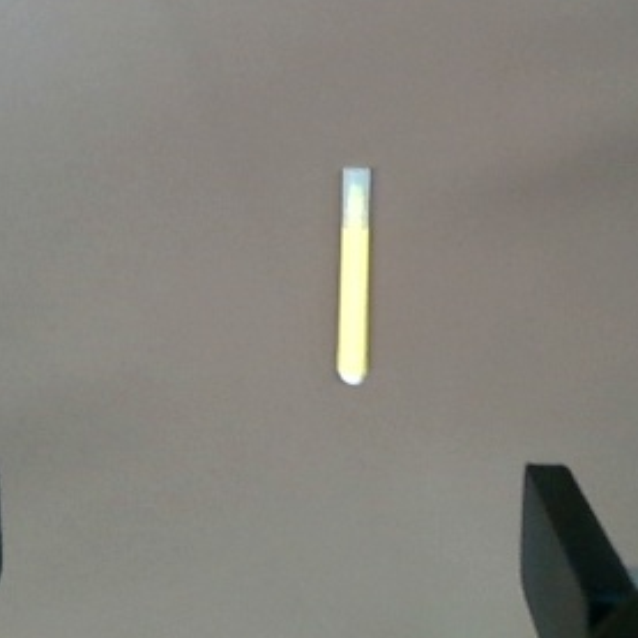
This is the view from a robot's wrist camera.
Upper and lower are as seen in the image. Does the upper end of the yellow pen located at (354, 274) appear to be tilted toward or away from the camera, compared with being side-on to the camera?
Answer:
toward
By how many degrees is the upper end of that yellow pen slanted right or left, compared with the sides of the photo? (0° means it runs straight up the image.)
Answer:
2° right
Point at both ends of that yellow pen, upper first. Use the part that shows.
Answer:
(357, 169) and (351, 383)
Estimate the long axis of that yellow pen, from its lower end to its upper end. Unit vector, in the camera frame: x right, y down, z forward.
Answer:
[0.02, -0.92, -0.39]
